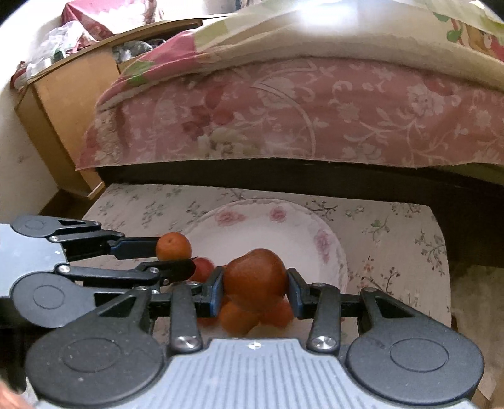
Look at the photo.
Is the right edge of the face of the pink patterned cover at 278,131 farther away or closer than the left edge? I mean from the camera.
closer
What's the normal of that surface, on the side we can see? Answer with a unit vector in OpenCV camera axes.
[-0.42, 0.41, -0.81]
